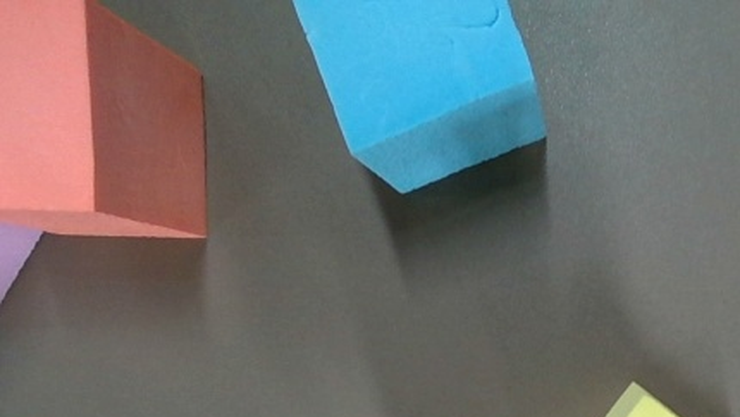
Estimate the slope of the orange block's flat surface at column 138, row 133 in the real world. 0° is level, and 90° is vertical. 89 degrees
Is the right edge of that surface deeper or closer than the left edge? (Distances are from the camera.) deeper
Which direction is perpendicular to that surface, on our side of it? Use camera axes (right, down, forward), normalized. [0.95, -0.02, -0.32]
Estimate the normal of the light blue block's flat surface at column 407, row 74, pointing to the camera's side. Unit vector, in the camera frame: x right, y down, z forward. [-0.29, -0.15, -0.95]
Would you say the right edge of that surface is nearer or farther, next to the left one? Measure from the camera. nearer
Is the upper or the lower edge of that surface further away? the upper edge
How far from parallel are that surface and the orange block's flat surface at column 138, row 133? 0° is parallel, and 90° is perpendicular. 88 degrees
